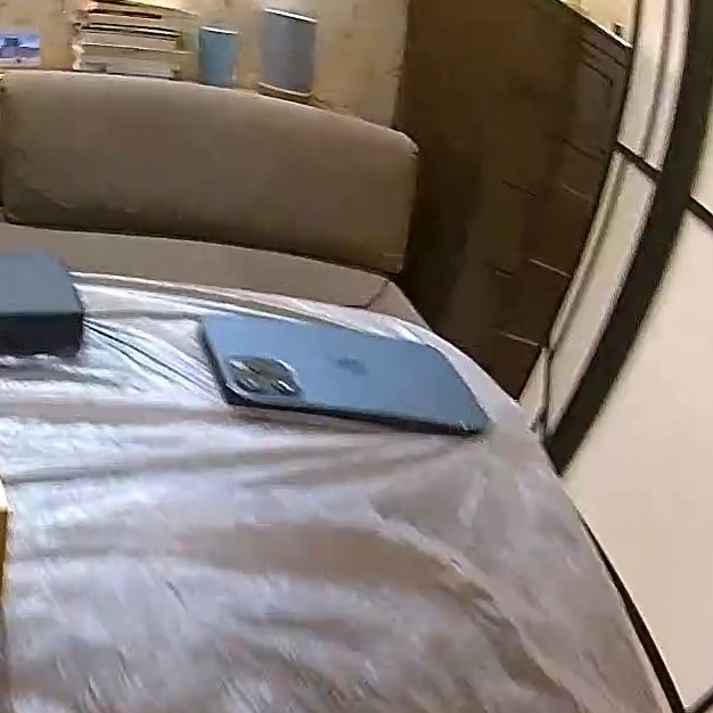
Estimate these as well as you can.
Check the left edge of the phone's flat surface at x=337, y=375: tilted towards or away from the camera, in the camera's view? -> towards the camera
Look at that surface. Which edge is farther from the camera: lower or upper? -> the upper edge
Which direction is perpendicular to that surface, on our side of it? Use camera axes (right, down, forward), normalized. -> x=0.32, y=-0.84, z=-0.44
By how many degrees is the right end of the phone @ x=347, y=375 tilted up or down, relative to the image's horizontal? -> down by 12 degrees
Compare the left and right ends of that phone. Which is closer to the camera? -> the left end
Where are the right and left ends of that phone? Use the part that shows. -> x=491, y=409 and x=199, y=350
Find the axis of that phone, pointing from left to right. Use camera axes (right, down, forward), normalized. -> x=0.91, y=0.14, z=0.39
